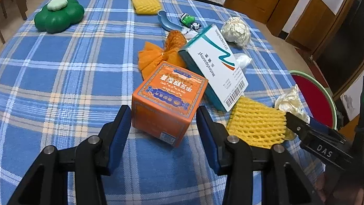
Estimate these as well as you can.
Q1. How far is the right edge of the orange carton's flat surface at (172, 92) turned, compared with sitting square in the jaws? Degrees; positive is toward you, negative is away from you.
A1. -6

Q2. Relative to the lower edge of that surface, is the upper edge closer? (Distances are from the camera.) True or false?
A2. false

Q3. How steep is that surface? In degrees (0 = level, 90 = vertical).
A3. 6°

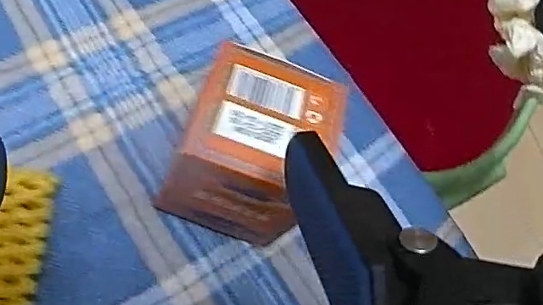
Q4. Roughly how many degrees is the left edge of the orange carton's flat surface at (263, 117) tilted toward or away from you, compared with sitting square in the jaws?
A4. toward me by 7°

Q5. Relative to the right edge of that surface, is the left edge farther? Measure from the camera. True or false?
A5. false

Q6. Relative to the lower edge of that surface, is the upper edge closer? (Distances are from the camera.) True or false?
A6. false

